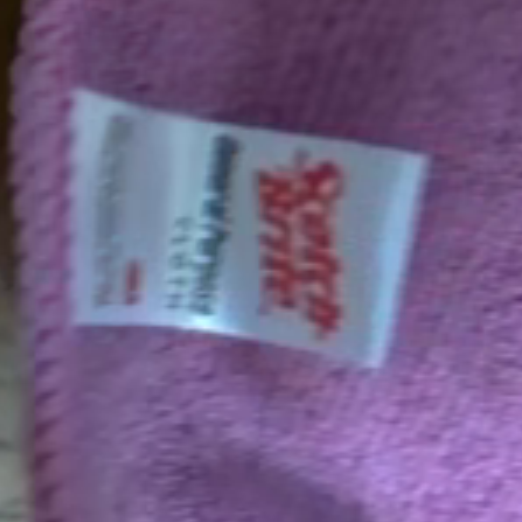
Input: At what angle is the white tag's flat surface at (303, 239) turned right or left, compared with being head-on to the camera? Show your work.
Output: Normal (right, down, forward): x=0.22, y=0.21, z=-0.95
Result: right by 15°
